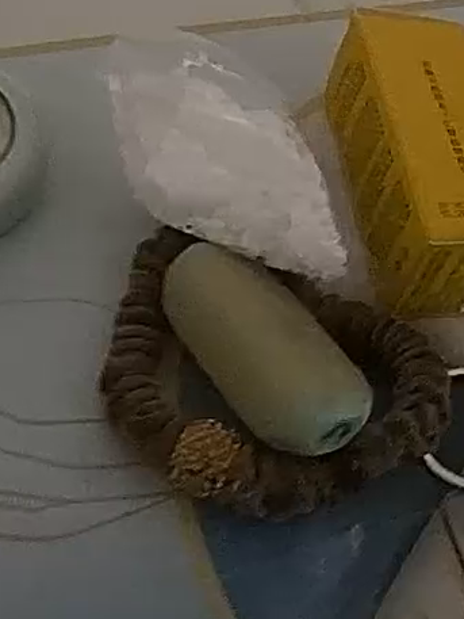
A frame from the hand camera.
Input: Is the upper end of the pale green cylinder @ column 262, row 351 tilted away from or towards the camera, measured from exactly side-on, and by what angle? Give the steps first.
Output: Ends: upper column 176, row 254; lower column 348, row 447
Axis, lower to upper (right, down, forward): x=-0.60, y=-0.68, z=0.42
Result: away by 22°
